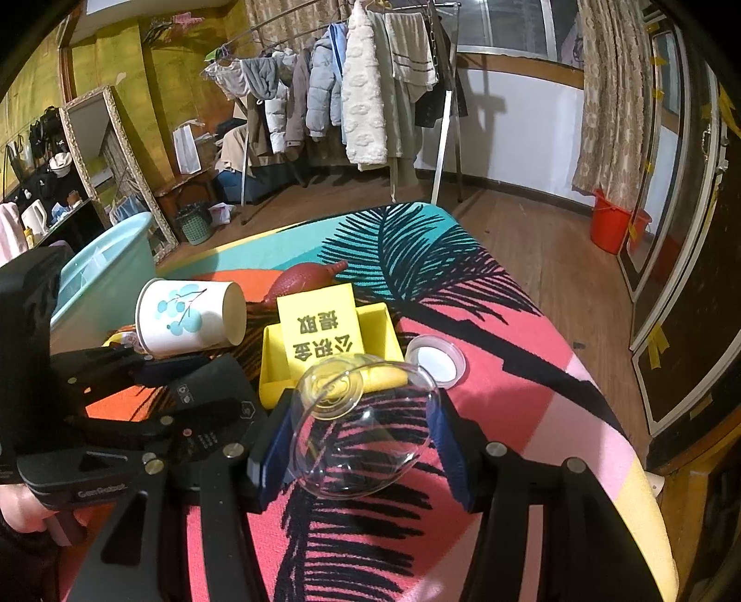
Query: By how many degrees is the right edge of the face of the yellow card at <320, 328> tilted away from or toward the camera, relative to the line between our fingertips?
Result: 2° away
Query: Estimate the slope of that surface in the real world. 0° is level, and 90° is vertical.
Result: 40°
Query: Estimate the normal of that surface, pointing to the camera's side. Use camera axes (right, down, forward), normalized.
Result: (0.05, -0.15, -0.99)
